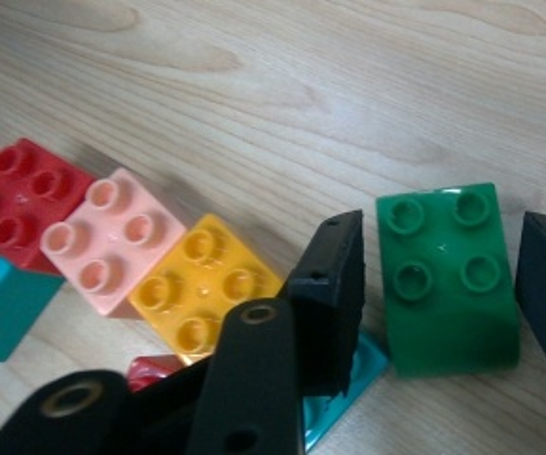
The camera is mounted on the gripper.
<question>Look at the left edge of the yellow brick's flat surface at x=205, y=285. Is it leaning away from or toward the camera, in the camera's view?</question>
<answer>Away.</answer>
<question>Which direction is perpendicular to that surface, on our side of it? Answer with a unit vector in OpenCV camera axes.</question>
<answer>x=-0.38, y=-0.25, z=-0.89</answer>
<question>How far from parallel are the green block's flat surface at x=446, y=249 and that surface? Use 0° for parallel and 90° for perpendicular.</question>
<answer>2 degrees.</answer>
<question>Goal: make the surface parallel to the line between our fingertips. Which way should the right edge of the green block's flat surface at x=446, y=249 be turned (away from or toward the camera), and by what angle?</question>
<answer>Turn it away from the camera by 7 degrees.</answer>
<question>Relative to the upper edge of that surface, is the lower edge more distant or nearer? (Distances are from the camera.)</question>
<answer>Nearer.</answer>
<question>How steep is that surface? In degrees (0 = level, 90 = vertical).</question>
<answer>3 degrees.</answer>
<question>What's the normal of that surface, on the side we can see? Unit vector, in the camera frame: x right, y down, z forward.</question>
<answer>x=-0.39, y=-0.22, z=-0.89</answer>
